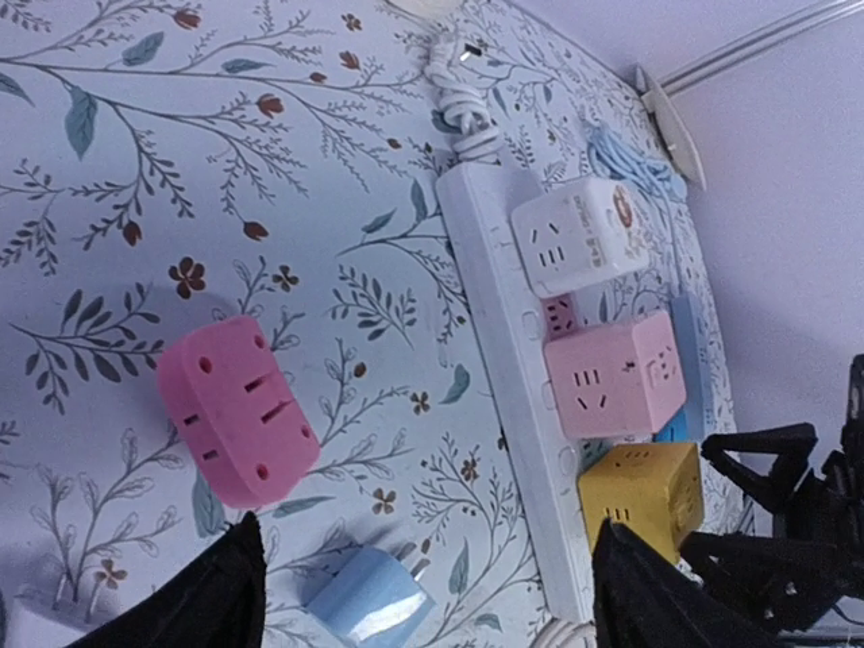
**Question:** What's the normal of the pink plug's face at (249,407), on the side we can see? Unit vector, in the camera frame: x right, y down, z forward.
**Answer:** (0.89, -0.40, -0.23)

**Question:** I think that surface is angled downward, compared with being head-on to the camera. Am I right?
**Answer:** nope

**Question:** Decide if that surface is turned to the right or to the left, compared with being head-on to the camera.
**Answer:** to the right

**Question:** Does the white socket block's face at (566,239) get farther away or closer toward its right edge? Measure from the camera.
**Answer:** closer

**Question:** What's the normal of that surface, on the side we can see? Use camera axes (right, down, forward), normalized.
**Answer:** (-0.73, 0.19, -0.66)

